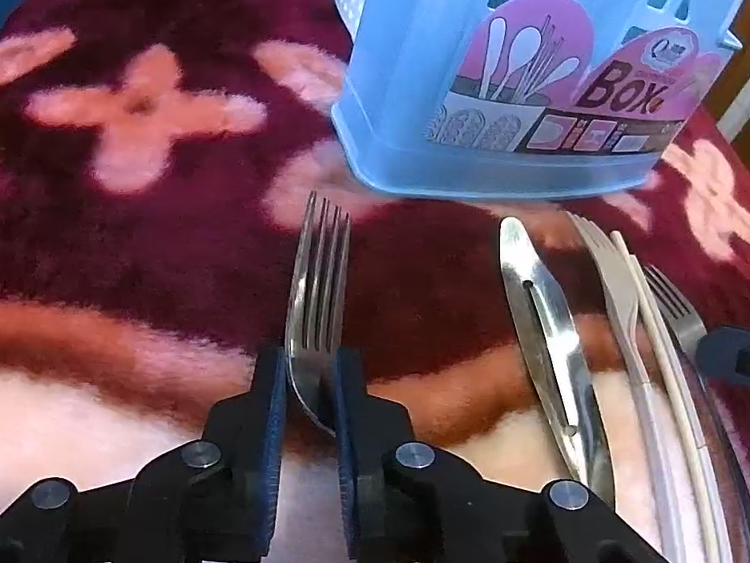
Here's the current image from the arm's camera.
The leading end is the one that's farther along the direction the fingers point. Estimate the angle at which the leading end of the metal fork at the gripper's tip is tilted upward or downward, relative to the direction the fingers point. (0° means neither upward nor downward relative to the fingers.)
28° up.
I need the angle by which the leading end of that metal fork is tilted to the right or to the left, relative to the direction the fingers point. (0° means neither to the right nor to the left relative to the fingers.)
6° right.
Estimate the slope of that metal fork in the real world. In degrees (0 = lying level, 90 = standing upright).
4°.
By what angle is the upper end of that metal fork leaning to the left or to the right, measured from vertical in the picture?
6° right.
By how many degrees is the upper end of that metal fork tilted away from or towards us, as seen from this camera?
40° away.
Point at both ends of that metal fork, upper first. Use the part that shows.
(328, 193) and (305, 431)
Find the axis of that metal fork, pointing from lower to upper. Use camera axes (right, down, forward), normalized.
x=0.00, y=-0.75, z=0.66
